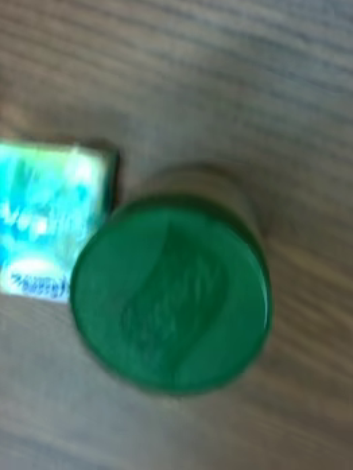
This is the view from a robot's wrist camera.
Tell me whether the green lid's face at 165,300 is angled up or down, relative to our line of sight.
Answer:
Down
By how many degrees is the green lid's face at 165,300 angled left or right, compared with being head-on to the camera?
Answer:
Left by 8 deg
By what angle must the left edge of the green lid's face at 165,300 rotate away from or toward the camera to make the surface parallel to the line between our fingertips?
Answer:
Turn it toward the camera by 8 deg
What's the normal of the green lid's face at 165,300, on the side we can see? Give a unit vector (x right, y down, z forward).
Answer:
[-0.10, 0.24, -0.97]
